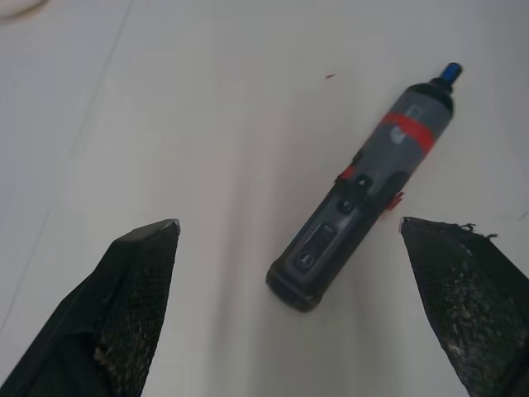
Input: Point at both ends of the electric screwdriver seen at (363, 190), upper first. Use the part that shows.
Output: (456, 63) and (281, 299)
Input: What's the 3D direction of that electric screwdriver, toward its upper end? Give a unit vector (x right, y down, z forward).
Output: [0.62, -0.77, 0.16]
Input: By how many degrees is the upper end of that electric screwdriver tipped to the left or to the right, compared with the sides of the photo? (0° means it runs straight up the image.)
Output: To the right by 36 degrees.
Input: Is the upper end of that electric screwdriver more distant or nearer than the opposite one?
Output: More distant.
